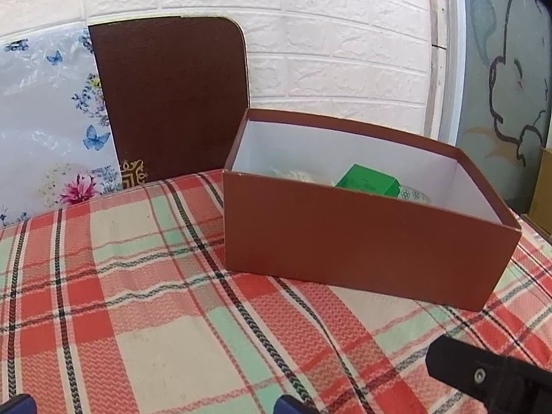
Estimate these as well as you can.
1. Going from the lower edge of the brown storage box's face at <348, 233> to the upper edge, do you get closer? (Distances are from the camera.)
yes
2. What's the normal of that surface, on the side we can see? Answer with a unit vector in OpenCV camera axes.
x=-0.08, y=0.56, z=-0.83
